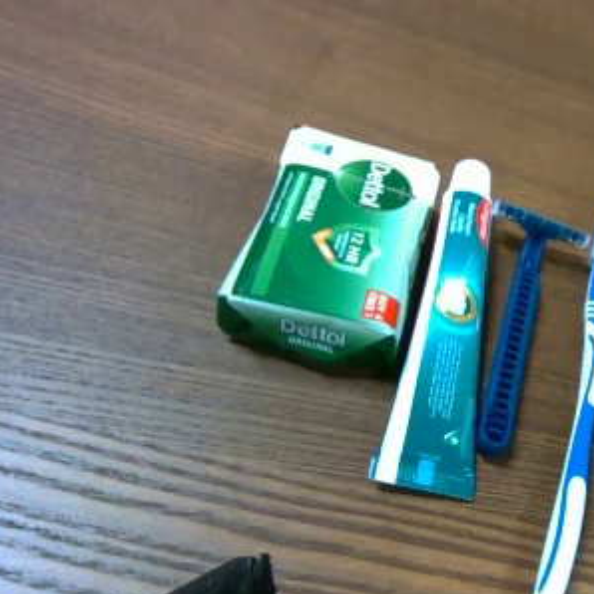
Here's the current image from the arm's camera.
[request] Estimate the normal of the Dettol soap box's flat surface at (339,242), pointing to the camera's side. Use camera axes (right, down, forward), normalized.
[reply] (0.03, -0.57, -0.82)
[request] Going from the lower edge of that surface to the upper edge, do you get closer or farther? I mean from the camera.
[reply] Farther
